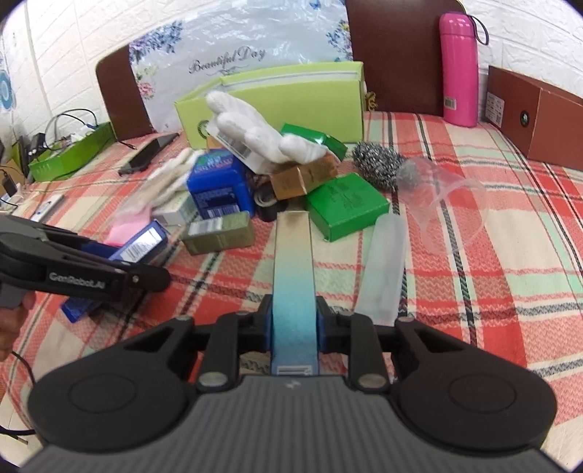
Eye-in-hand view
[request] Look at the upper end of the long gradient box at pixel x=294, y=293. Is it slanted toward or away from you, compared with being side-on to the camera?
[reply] away from me
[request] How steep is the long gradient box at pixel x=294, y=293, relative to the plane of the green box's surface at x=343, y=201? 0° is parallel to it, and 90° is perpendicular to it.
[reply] 1 degree
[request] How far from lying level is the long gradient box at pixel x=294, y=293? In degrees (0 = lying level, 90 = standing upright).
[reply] 2 degrees
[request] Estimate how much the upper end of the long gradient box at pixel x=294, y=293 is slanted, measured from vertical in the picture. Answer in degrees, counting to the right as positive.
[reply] 0
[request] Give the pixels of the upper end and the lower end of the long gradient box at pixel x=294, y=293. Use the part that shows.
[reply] x=294, y=211 and x=294, y=375
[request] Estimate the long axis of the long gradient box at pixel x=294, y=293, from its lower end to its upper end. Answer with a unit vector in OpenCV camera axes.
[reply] x=0.01, y=-0.72, z=0.70
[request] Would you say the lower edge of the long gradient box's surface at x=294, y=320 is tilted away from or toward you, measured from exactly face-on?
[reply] toward me
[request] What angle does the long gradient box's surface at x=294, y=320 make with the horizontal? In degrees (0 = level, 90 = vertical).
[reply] 4 degrees
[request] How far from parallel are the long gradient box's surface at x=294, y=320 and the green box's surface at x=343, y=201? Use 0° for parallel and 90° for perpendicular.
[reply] 2 degrees
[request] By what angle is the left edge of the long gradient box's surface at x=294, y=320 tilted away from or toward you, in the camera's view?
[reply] 6 degrees away from me
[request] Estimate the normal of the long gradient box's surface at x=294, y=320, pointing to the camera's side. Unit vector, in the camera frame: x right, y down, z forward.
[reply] x=-0.10, y=-0.68, z=-0.72
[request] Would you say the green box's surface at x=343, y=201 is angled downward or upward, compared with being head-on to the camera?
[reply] upward
